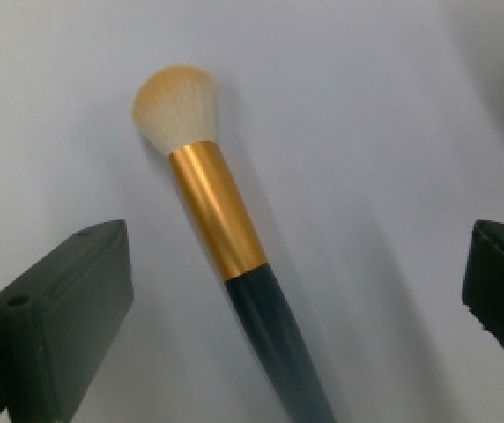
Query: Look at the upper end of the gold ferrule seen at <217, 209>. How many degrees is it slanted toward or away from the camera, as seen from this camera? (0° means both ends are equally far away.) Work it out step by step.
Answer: Ends: upper <188, 145>; lower <245, 272>
Axis, lower to upper (right, down, forward): [-0.42, -0.91, 0.07]
Result: 6° away from the camera
